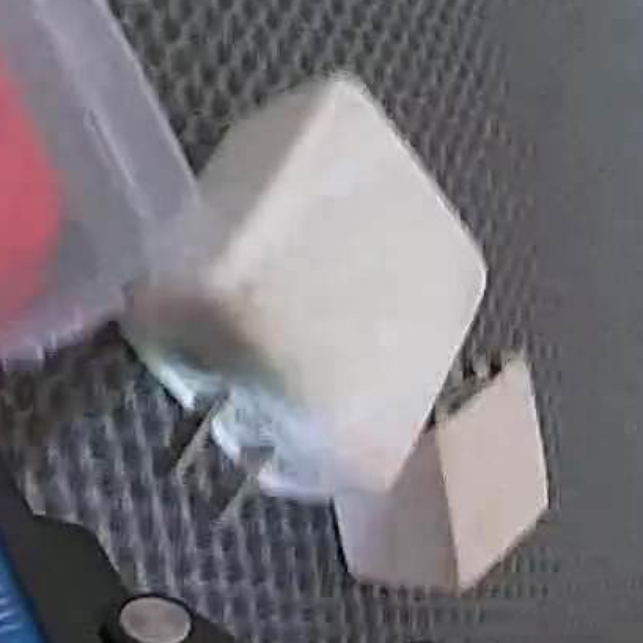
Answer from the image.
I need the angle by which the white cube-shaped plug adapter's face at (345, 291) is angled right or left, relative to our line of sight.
Right by 43 deg
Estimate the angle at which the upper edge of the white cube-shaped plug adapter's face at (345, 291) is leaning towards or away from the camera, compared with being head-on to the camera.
Away from the camera by 5 deg
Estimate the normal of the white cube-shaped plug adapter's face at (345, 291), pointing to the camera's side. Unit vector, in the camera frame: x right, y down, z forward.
[0.66, -0.04, -0.75]
